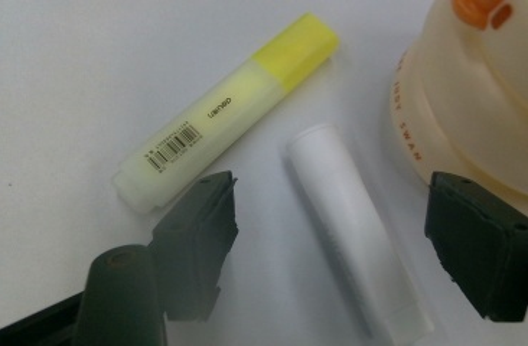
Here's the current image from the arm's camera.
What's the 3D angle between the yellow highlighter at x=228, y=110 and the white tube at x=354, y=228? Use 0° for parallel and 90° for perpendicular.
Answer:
67°
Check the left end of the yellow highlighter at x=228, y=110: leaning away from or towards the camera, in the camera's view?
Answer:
Towards the camera
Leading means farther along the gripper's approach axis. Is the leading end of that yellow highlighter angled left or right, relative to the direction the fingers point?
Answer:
Right
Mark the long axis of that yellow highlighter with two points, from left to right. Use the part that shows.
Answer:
x=125, y=201 and x=327, y=22
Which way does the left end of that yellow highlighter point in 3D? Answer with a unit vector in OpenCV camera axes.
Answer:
[-0.69, 0.70, -0.17]
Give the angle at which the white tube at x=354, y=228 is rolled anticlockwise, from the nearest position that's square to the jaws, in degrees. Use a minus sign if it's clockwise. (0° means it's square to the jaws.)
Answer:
28
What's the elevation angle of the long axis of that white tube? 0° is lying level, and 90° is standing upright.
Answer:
2°
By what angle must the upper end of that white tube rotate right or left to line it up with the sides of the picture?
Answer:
Turn it right by 26°
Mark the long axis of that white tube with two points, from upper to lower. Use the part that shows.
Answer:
x=306, y=130 and x=409, y=342
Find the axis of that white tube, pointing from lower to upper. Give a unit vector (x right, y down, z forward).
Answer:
[-0.39, -0.89, 0.25]
